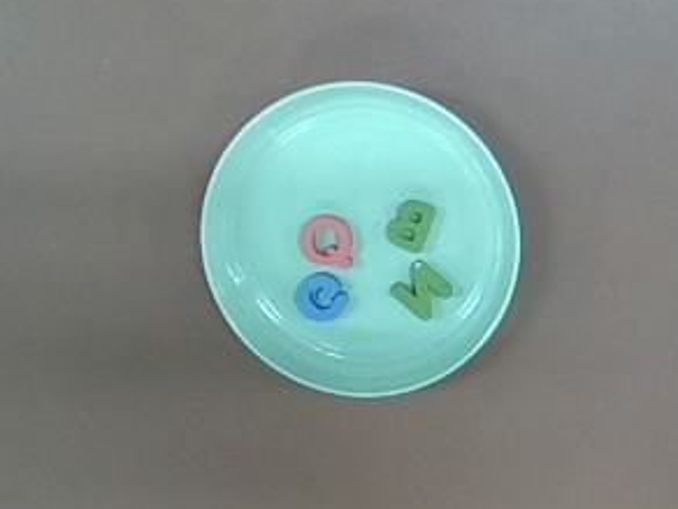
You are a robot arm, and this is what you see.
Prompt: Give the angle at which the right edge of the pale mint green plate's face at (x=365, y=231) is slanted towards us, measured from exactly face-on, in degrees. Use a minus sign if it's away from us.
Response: 8

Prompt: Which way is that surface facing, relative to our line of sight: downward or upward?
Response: down

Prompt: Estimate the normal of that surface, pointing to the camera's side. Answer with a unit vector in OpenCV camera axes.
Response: [-0.16, 0.18, -0.97]

